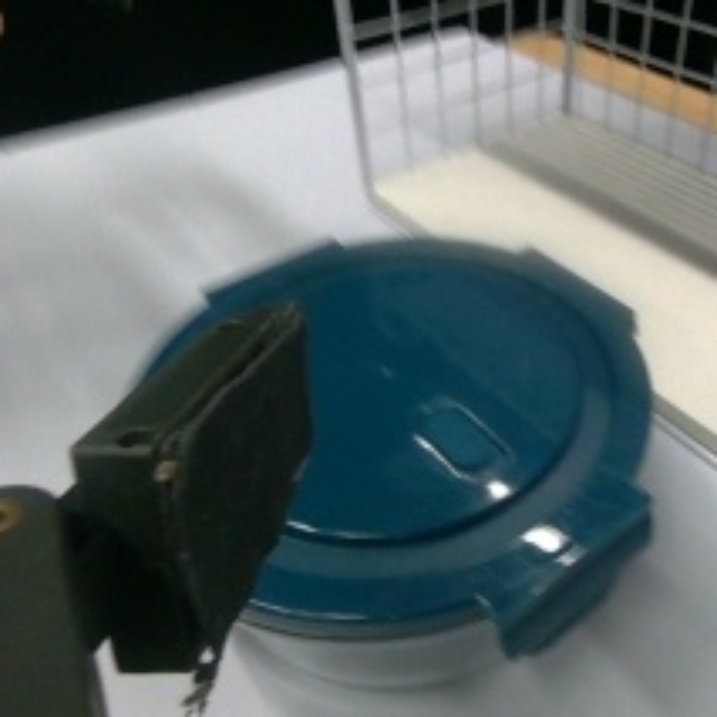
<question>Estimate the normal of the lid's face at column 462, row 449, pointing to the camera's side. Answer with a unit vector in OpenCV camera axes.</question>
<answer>(-0.13, -0.74, -0.66)</answer>
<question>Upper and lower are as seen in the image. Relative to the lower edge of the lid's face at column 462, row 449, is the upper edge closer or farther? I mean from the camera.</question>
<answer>farther</answer>
